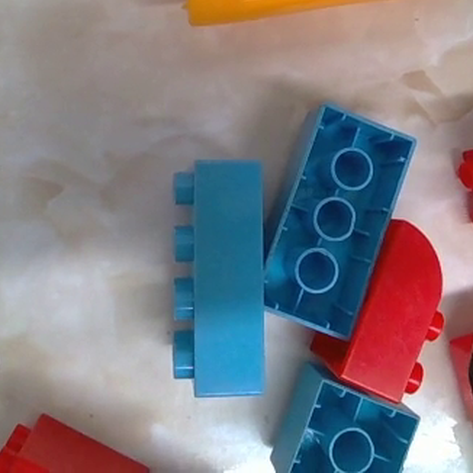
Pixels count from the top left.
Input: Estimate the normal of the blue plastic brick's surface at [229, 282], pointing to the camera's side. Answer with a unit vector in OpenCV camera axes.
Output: (0.08, 0.05, -1.00)
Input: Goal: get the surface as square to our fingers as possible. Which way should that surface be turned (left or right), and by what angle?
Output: Turn it left by 5 degrees.
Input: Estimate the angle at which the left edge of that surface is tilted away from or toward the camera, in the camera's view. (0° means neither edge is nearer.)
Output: Toward by 4 degrees.
